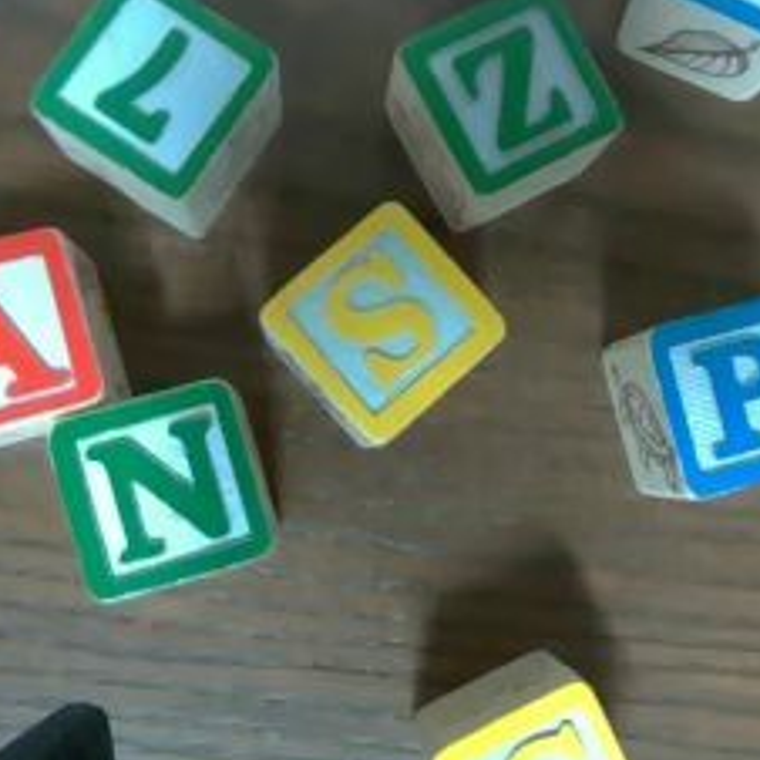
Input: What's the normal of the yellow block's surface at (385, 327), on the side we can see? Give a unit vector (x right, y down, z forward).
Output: (0.07, -0.08, -0.99)
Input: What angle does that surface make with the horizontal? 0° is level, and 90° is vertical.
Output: 0 degrees.
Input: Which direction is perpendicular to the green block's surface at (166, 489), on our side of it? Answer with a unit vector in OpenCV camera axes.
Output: (0.07, -0.05, -1.00)
